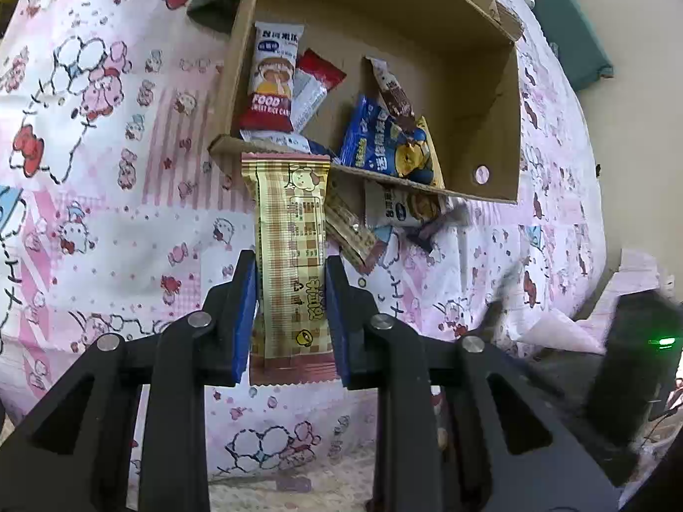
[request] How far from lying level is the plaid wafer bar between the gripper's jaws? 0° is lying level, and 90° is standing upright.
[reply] 1°
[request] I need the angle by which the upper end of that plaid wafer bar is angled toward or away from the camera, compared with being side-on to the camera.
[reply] 3° toward
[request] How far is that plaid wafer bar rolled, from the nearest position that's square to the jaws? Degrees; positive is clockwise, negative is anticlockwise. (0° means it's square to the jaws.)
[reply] -2
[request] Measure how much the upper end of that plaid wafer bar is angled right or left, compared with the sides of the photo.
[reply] 2° left
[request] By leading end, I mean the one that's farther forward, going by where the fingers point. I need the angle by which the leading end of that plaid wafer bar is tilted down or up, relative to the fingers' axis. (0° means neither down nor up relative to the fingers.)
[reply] 62° up
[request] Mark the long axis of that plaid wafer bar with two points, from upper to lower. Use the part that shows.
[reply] (287, 152) and (294, 382)
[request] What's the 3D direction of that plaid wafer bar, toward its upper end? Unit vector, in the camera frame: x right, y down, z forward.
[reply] [-0.05, -1.00, -0.01]
